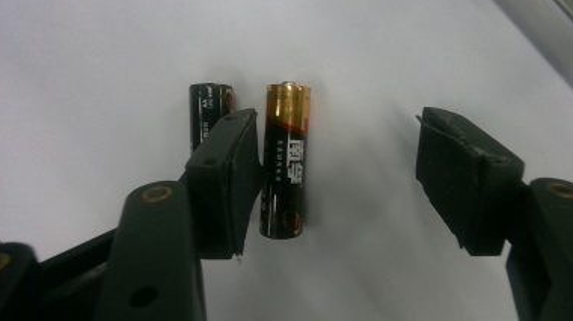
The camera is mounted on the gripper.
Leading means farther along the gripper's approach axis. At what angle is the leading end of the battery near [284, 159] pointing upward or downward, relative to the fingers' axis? 74° up
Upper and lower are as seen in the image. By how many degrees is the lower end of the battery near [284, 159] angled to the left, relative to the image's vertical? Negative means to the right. 4
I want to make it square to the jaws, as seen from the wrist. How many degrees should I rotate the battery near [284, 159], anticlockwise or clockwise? Turn it 4° anticlockwise
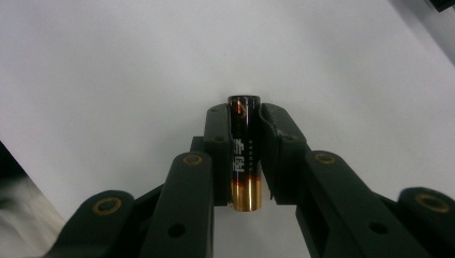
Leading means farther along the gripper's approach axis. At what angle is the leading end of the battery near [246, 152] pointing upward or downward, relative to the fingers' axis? 73° up
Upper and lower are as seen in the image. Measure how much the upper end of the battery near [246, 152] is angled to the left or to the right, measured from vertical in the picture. 3° left
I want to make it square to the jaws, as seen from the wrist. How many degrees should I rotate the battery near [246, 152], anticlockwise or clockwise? Turn it 3° clockwise
